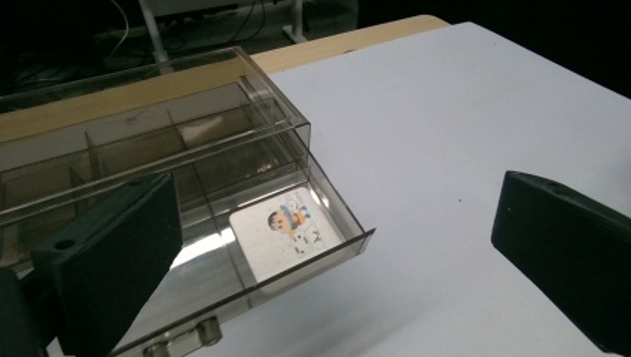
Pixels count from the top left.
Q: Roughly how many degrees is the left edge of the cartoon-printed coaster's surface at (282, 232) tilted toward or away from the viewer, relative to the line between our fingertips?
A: 4° toward.
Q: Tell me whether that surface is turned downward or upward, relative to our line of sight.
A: Up.
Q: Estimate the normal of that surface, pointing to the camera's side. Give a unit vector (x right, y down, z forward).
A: (0.07, -0.60, -0.79)
